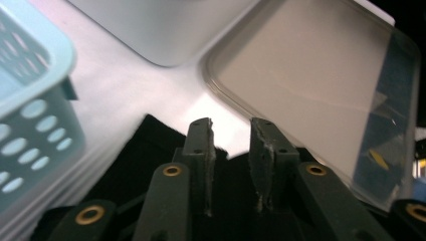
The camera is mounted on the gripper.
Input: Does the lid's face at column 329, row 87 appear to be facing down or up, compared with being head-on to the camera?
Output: Up.
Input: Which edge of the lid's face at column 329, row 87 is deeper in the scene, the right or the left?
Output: Right.
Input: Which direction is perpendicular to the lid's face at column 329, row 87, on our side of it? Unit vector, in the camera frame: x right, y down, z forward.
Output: x=0.27, y=-0.43, z=-0.86
